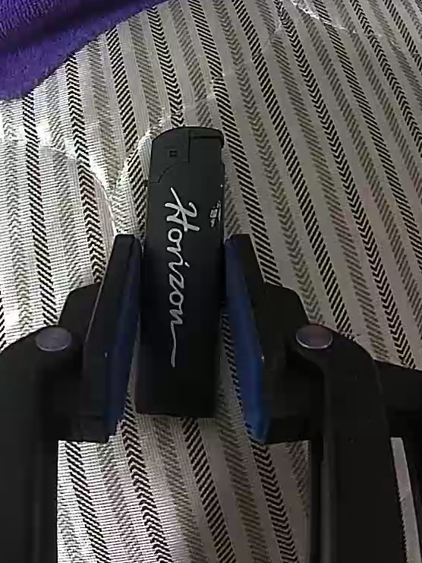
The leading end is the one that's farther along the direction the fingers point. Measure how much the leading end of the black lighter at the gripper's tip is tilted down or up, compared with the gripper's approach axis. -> 52 degrees up.
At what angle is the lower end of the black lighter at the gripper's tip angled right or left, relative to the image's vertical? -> 2 degrees left.
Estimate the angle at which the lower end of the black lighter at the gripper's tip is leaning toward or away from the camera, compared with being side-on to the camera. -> 5 degrees toward the camera.
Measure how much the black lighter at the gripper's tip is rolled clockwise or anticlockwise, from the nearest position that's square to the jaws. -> 3 degrees clockwise.
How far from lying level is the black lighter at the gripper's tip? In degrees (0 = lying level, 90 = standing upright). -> 5 degrees.
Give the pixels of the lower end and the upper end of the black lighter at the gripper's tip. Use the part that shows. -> (176, 416) and (187, 127)
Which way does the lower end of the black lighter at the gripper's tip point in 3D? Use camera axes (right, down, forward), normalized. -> [-0.02, 1.00, -0.07]
